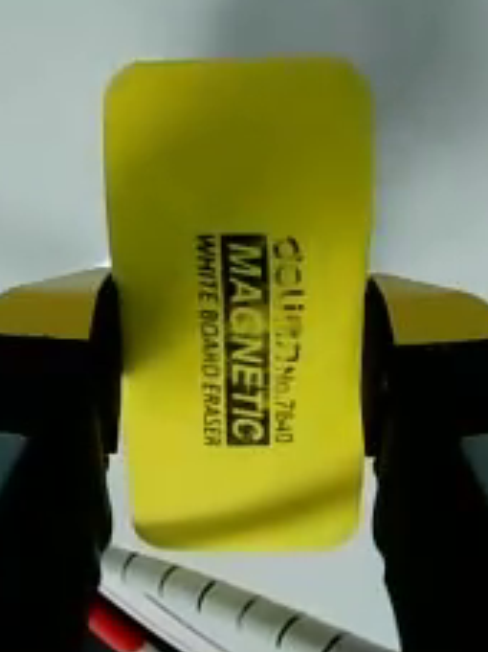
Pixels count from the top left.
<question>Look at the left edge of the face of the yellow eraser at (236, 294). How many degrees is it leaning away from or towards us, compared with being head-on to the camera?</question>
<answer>1° away from us.</answer>
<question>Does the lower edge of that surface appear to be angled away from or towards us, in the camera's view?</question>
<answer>Away from us.</answer>
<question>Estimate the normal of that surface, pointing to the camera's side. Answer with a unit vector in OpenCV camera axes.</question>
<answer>(0.00, 0.35, -0.94)</answer>
